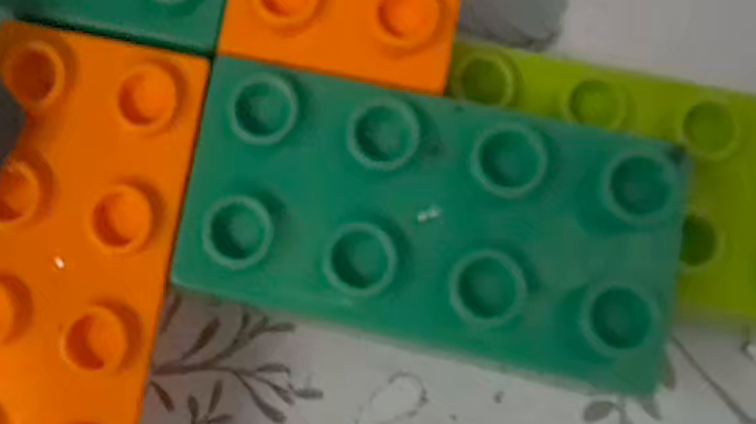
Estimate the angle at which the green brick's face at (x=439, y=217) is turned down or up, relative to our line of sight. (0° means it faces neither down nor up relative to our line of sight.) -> up by 6°
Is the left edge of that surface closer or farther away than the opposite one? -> closer
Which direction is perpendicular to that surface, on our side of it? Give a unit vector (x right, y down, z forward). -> (0.21, -0.10, -0.97)
